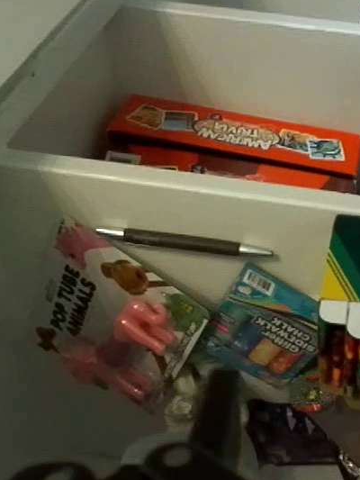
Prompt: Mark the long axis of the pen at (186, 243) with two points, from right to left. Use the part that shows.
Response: (273, 253) and (95, 231)

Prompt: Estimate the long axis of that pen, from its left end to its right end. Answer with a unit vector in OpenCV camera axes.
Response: [0.96, 0.11, -0.25]

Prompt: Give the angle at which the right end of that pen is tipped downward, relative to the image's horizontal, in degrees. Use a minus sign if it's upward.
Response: 7

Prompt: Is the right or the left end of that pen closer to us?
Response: right

